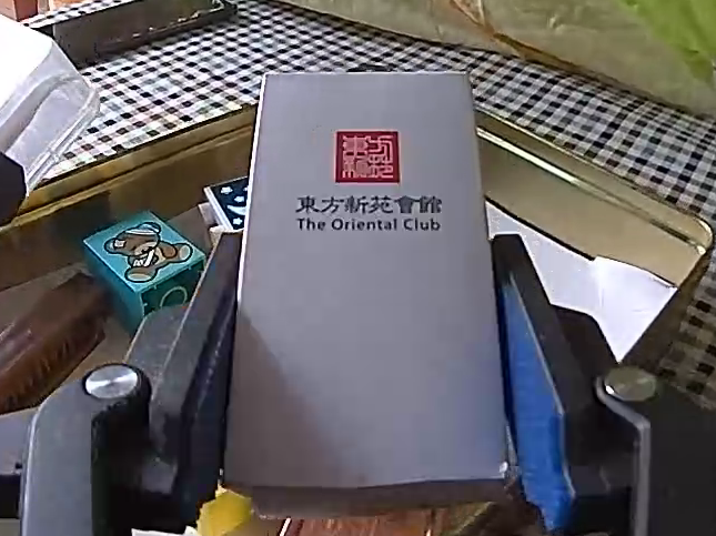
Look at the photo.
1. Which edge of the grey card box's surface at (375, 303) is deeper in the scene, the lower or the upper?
Upper
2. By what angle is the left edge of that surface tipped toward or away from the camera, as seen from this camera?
0°
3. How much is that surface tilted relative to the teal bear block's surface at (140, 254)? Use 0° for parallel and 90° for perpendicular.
24°
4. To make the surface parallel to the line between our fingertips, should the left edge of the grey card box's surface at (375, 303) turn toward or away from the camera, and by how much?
Turn it 1° toward the camera
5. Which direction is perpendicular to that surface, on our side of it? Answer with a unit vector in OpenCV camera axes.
[-0.02, -0.40, -0.91]
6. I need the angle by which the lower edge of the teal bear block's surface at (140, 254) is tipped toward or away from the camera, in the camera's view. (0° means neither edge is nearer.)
49° toward
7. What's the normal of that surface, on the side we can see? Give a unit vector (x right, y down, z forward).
[0.06, -0.74, -0.67]
